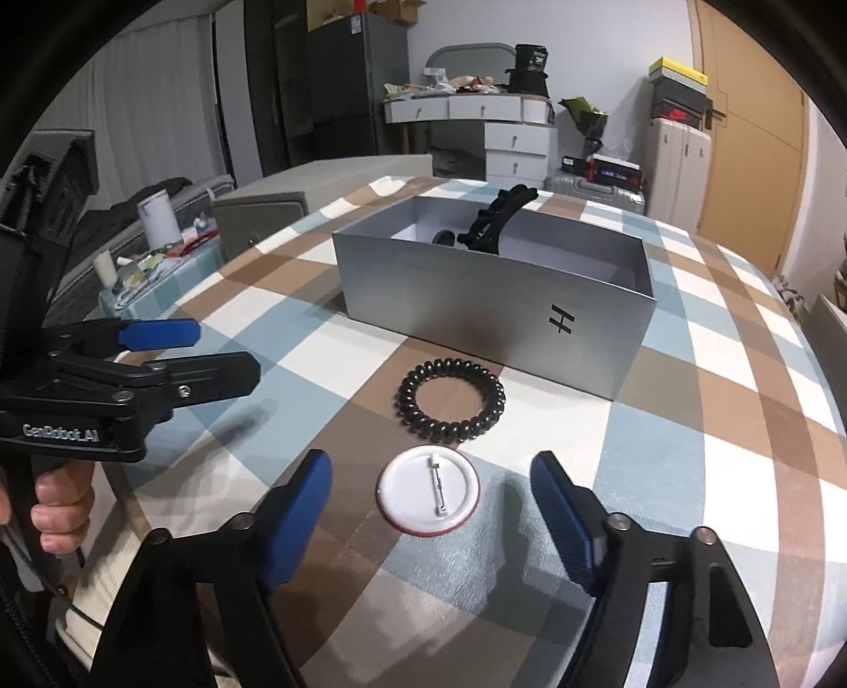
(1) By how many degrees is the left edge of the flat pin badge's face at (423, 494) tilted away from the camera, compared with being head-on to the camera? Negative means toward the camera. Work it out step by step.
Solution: Normal (right, down, forward): x=-0.06, y=-0.75, z=-0.66
Result: 4
